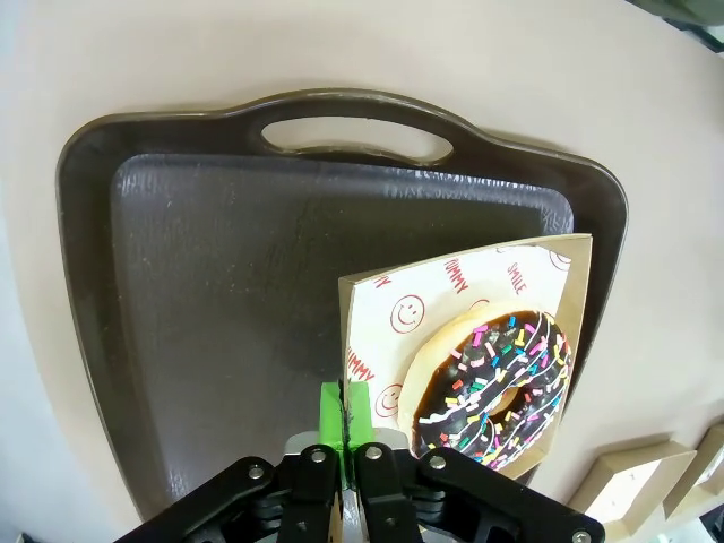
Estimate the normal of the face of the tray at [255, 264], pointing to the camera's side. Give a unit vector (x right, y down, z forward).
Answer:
[0.09, 0.36, -0.93]
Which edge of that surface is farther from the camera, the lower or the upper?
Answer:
lower
